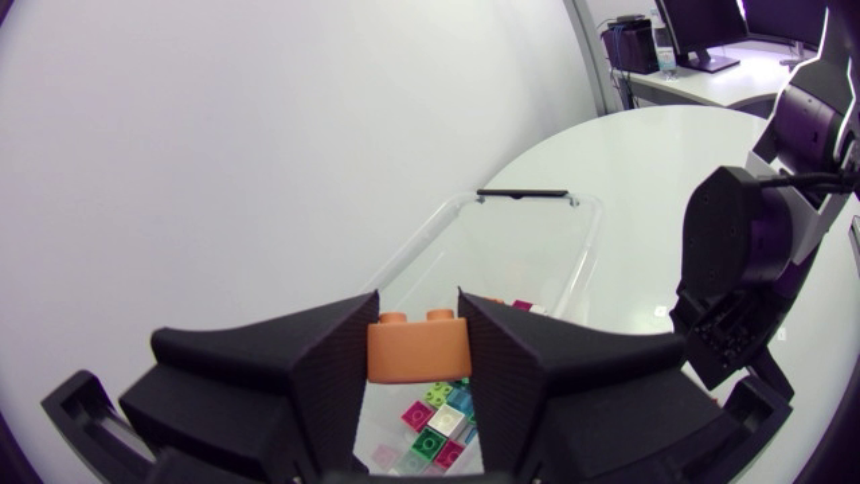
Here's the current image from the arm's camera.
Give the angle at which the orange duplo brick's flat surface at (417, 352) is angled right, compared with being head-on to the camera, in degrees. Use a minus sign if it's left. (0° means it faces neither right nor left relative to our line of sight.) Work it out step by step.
Normal (right, down, forward): [-0.01, -0.26, -0.97]
Result: -3
